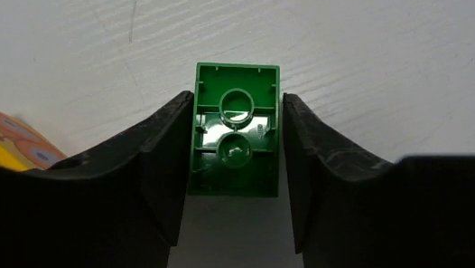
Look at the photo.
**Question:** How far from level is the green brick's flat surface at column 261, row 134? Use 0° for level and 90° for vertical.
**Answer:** 1°

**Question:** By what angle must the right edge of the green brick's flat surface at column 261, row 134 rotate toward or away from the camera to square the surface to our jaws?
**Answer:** turn it toward the camera by 4°

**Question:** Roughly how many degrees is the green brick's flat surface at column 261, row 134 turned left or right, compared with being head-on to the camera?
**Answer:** right by 5°

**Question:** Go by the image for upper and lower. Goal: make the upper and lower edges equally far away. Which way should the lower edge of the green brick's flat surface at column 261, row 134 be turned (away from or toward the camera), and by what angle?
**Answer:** turn it away from the camera by 4°

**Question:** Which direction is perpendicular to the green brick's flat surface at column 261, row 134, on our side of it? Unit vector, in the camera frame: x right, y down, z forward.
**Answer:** [0.01, -0.07, -1.00]

